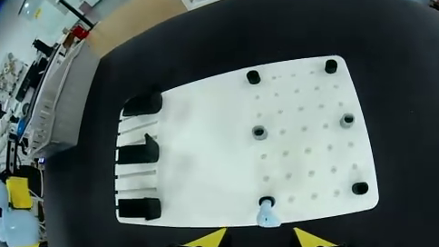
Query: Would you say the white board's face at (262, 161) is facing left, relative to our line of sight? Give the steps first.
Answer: Normal (right, down, forward): (-0.38, -0.35, -0.86)
Result: yes
